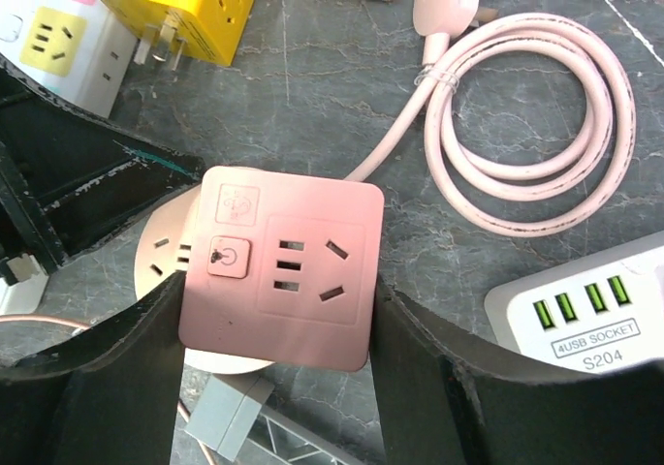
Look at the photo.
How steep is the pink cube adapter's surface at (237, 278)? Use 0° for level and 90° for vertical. 9 degrees
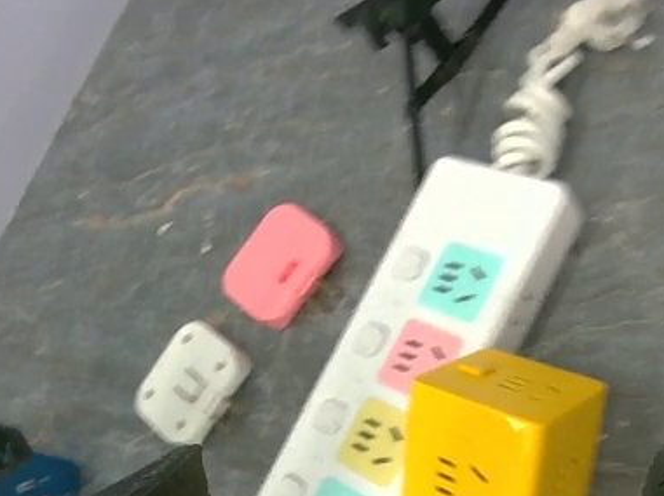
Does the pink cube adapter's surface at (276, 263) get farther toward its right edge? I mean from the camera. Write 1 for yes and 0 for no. 0
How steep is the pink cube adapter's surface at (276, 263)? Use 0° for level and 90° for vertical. 3 degrees
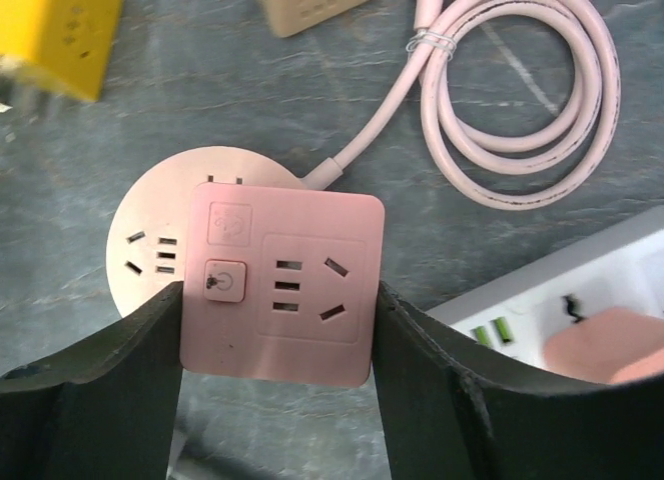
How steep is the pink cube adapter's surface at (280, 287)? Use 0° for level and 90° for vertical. 2 degrees
